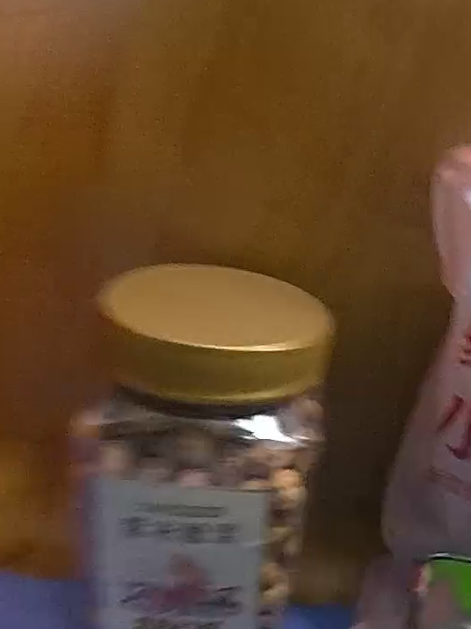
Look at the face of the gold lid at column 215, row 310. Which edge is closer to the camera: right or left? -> the left edge
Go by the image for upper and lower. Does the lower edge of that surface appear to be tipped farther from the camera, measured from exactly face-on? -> nope
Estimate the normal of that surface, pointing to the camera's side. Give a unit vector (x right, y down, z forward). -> [0.16, -0.92, -0.36]
